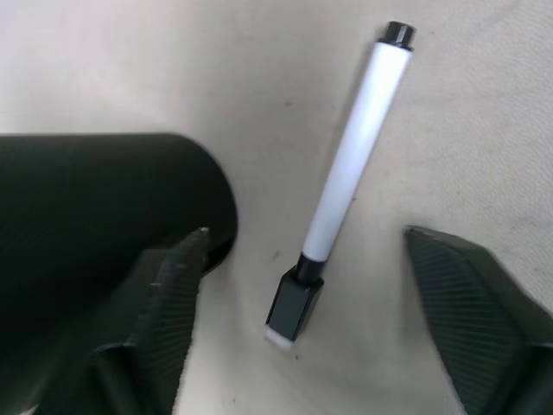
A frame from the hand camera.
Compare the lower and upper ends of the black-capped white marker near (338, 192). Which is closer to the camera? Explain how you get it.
Ends: lower (278, 346); upper (401, 23)
Axis, upper to lower (right, down, forward): [-0.29, 0.90, 0.34]
Result: Upper.

